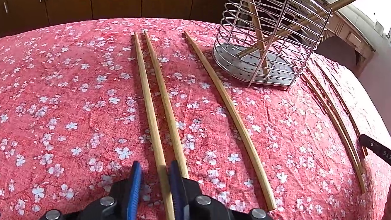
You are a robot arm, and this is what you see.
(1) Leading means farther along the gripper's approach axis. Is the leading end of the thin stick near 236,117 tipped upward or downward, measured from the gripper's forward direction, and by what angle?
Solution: 38° upward
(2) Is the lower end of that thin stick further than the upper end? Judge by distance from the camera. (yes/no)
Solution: No
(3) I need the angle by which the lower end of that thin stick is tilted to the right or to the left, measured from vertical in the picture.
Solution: 26° to the right
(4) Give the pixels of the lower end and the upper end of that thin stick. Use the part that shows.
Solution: 273,209 and 184,31
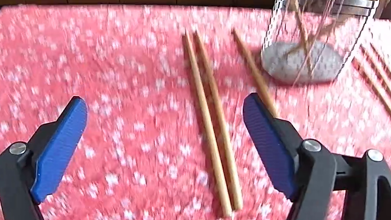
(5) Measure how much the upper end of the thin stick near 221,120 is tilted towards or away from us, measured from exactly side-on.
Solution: 36° away from us
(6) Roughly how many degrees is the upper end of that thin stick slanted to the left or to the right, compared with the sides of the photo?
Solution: 14° to the left
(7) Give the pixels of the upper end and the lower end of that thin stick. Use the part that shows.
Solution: 197,30 and 241,209
